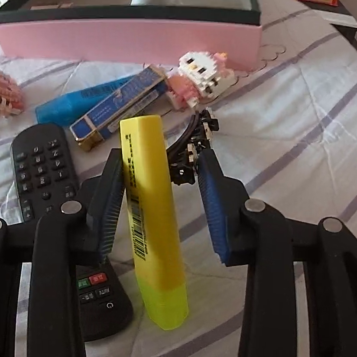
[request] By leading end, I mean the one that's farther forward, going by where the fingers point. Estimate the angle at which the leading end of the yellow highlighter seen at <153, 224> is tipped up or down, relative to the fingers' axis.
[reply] up by 62 degrees
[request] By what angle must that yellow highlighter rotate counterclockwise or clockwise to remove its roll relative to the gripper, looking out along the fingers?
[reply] turn it clockwise by 9 degrees
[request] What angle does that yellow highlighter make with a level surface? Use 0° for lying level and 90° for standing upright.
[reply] 34 degrees
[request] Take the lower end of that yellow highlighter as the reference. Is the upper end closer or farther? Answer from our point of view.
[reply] closer
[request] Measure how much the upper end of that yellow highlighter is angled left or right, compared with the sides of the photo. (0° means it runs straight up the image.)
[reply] left by 9 degrees
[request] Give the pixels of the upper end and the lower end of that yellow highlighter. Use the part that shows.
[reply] <138, 117> and <171, 329>
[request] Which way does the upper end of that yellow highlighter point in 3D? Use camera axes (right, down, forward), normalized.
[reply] x=-0.14, y=-0.98, z=-0.10
